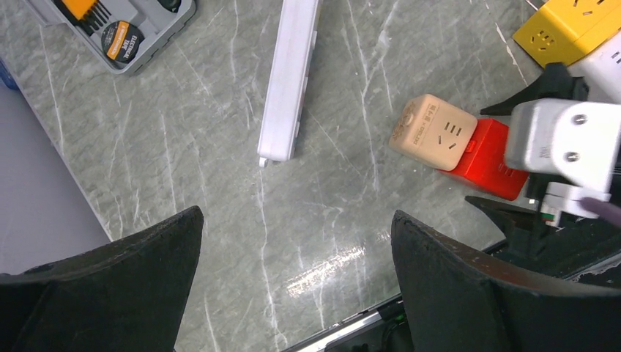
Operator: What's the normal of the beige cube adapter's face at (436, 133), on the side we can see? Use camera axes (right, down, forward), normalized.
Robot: x=0.03, y=0.11, z=-0.99
